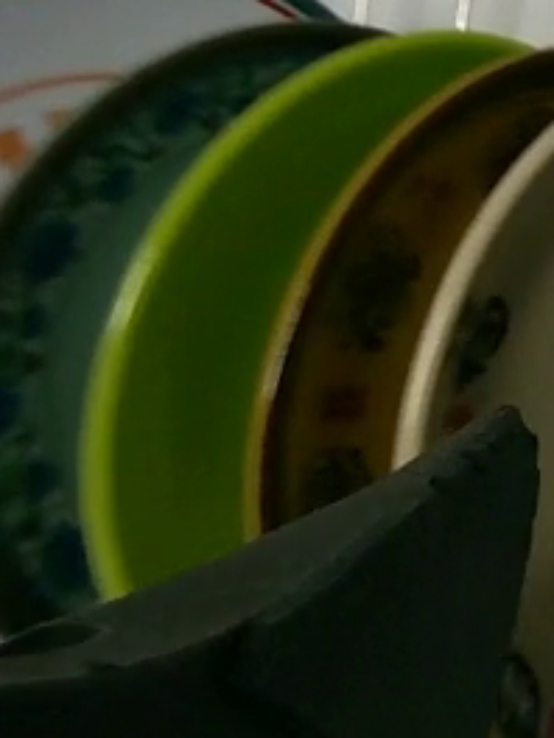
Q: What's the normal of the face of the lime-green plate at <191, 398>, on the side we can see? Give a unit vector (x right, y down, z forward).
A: (0.60, 0.16, -0.78)
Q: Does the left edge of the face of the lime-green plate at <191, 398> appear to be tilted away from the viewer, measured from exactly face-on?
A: no
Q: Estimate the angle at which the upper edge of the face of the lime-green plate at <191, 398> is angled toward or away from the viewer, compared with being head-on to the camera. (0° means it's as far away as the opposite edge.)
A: toward by 12°
